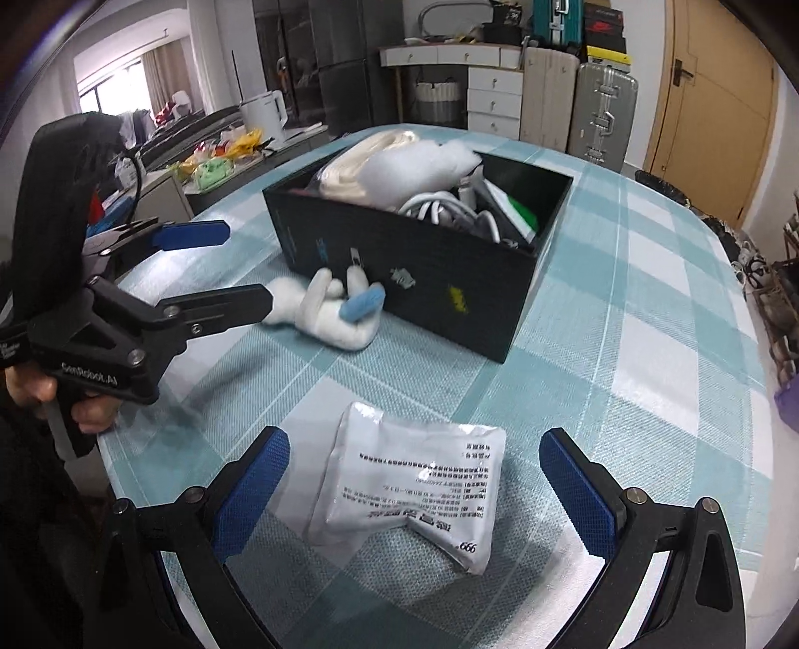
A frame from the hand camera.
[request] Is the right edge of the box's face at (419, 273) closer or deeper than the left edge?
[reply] closer
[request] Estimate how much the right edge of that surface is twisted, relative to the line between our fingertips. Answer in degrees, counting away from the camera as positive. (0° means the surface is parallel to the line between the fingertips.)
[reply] -32
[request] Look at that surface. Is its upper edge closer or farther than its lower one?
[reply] closer
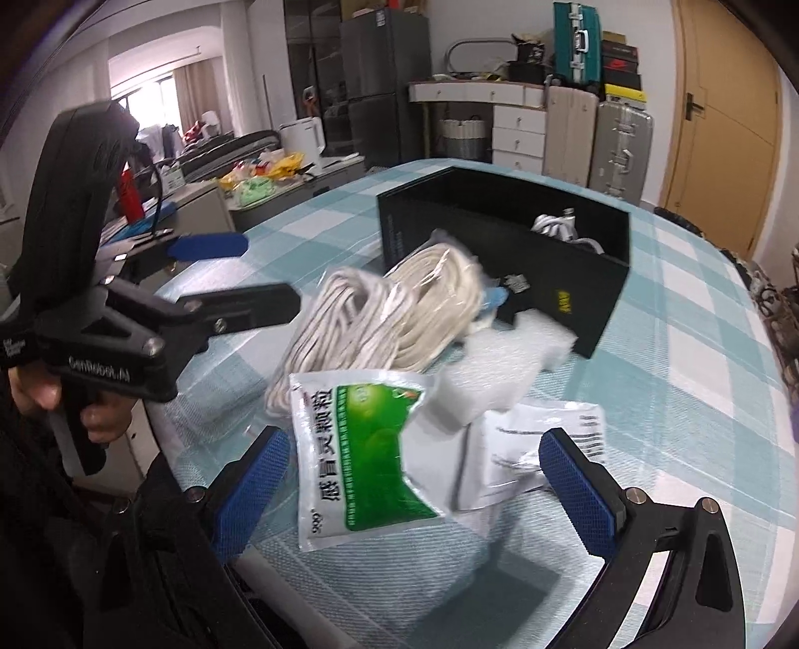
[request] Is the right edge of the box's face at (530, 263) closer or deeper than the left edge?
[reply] closer
